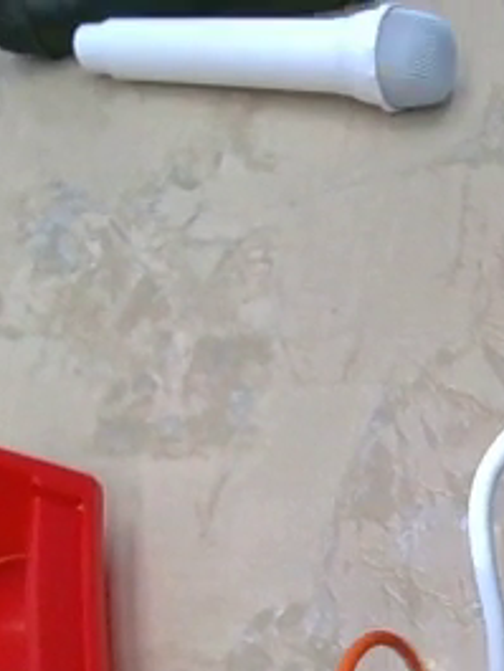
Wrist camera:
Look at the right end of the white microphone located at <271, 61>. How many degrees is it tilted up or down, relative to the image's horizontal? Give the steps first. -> Ends: right <454, 70>; left <74, 52>
Result: down by 3 degrees
